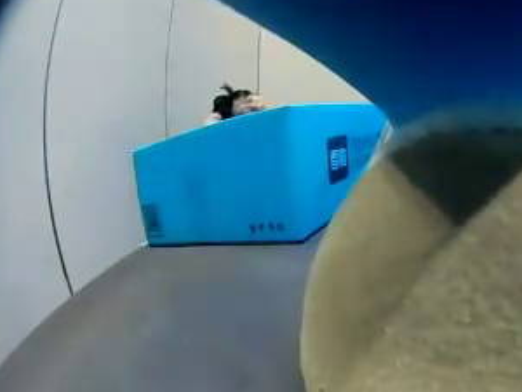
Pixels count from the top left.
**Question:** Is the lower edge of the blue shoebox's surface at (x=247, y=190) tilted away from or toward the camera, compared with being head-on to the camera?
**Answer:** away from the camera

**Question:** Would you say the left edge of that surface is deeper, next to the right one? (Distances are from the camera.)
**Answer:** yes

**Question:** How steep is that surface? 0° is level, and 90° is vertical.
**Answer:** 88°

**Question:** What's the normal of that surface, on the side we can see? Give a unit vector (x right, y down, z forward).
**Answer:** x=-0.58, y=0.27, z=-0.77

